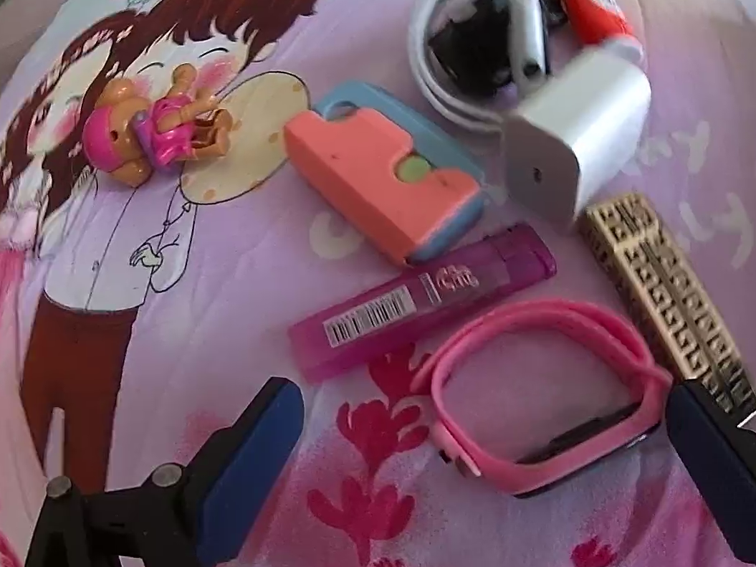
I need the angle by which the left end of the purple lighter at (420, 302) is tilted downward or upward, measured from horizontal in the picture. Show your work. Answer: Ends: left (293, 360); right (547, 243)
Result: 25° down
